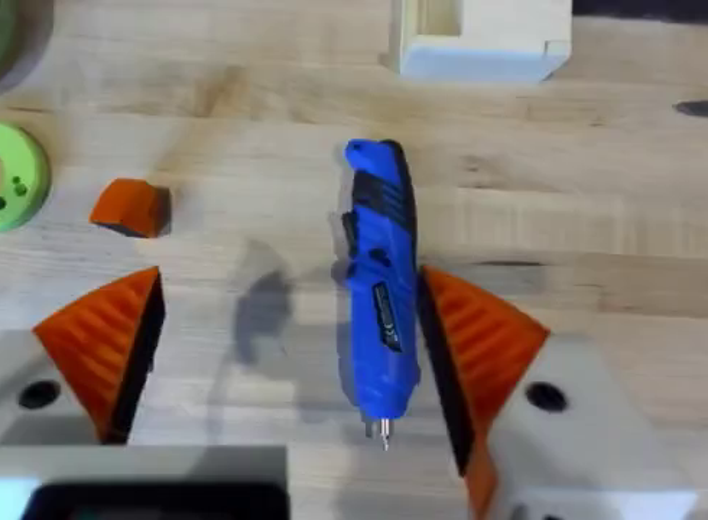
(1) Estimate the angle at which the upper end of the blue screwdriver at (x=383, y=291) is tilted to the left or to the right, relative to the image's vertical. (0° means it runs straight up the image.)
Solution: 1 degree to the left
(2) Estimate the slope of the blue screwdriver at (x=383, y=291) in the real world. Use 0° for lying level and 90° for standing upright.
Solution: 3 degrees
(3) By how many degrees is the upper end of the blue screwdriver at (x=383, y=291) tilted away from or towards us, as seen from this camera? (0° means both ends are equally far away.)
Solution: 4 degrees away from us
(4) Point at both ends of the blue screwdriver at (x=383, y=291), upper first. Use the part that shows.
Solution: (x=380, y=138) and (x=387, y=449)
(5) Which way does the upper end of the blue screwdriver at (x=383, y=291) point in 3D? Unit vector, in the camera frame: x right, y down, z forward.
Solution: (-0.01, -0.99, 0.12)
